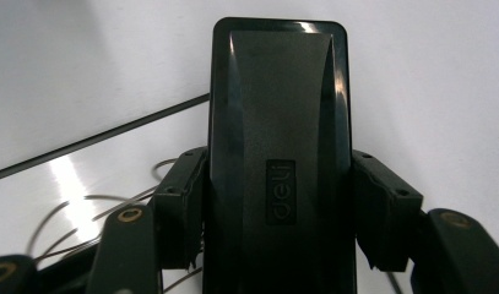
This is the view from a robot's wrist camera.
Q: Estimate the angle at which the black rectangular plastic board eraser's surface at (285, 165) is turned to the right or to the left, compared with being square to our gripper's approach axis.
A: right by 1°
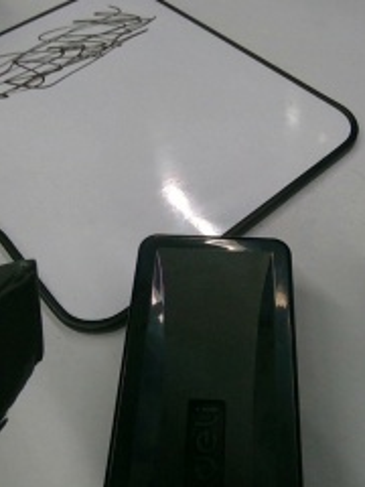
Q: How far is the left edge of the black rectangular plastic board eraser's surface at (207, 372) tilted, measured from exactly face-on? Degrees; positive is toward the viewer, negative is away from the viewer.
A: -3
